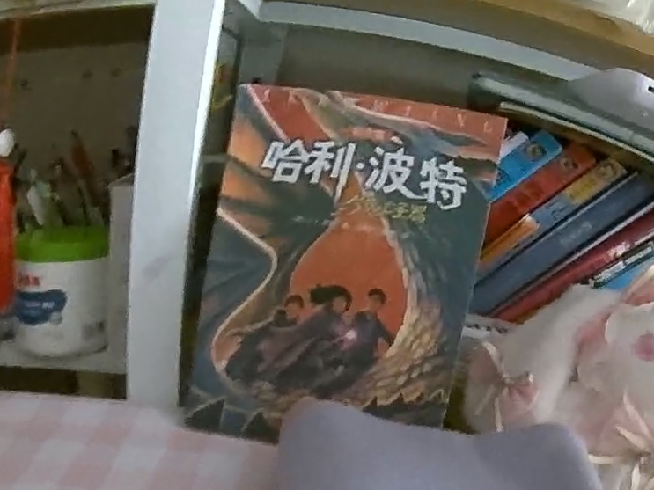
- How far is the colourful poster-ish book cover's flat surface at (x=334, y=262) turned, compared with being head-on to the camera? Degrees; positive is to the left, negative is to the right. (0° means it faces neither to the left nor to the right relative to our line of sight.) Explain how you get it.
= Normal (right, down, forward): (-0.20, -0.10, -0.97)
Result: 11
